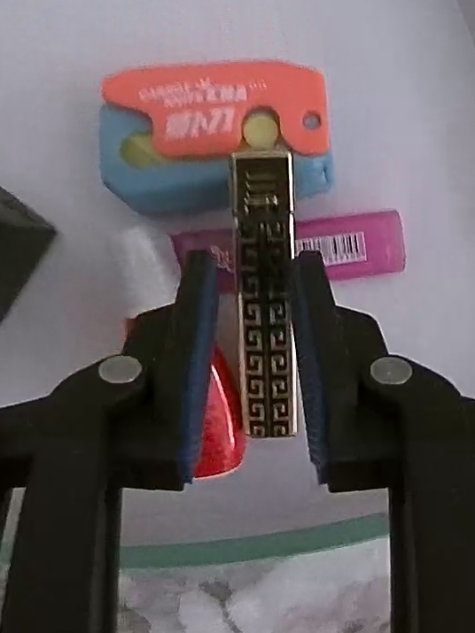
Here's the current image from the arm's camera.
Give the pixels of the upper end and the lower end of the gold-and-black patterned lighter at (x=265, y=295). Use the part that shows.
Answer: (x=261, y=151) and (x=267, y=437)
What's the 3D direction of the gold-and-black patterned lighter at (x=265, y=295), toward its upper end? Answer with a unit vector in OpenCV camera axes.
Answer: x=-0.03, y=-0.95, z=-0.30
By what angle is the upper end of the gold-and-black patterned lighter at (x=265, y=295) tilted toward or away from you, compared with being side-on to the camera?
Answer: toward me by 17 deg
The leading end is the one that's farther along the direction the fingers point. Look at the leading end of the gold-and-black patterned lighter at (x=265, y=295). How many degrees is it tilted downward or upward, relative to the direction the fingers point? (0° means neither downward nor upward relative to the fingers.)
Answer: upward by 72 deg
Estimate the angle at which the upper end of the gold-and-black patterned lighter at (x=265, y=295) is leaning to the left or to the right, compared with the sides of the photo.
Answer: to the left by 1 deg
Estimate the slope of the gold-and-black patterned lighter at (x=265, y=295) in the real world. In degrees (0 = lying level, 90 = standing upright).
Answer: 15 deg
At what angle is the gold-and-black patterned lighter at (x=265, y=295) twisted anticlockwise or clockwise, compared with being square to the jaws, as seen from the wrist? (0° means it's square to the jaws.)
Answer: anticlockwise by 2 deg
